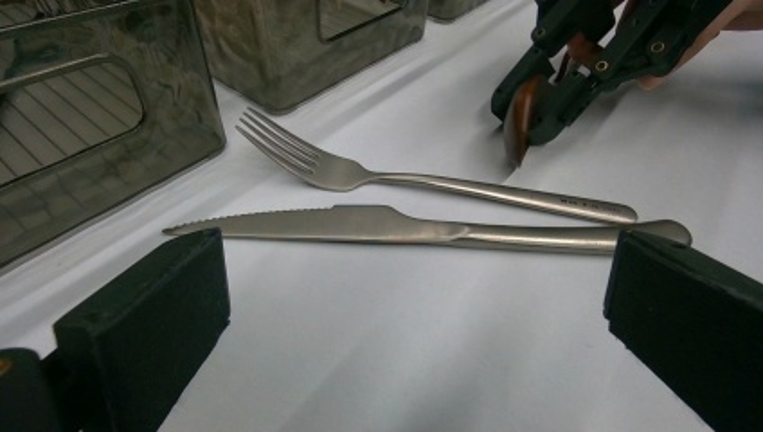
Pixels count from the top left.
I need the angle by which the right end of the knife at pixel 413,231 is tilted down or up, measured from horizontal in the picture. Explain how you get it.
Ends: right 690,243; left 165,219
Result: 3 degrees down
